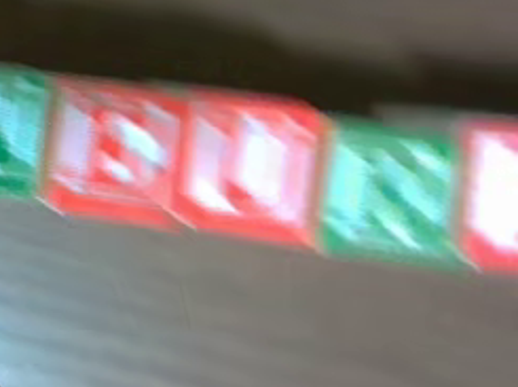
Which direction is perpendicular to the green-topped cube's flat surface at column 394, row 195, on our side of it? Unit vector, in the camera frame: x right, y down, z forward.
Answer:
x=0.42, y=0.19, z=-0.89
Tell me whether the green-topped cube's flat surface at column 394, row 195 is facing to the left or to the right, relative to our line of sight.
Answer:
right
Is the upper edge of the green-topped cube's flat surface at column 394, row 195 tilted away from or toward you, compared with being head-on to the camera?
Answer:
toward
